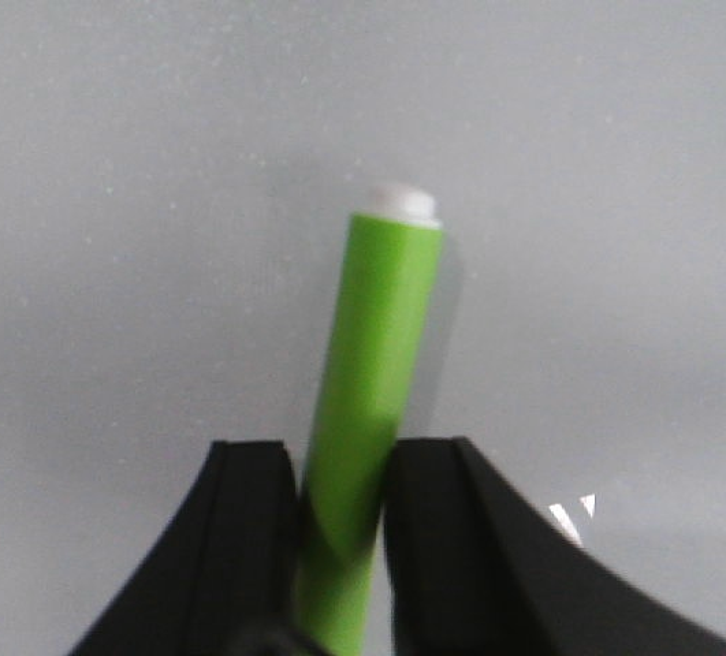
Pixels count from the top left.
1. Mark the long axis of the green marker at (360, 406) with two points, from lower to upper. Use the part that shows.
(313, 649) and (403, 185)
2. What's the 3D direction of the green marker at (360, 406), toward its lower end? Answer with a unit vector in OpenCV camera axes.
(-0.19, 0.97, 0.18)
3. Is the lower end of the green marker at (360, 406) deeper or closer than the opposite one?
deeper
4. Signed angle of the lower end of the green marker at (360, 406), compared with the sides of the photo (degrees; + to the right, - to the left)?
-11
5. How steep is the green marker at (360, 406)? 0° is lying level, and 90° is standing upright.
1°
